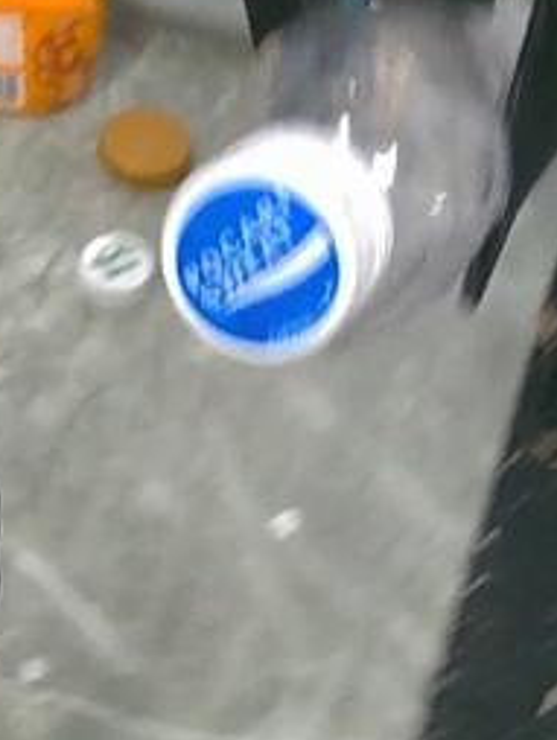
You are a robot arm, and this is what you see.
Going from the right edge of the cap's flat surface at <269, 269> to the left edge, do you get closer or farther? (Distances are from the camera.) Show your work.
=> Normal (right, down, forward): (-0.21, 0.30, -0.93)
Result: Farther
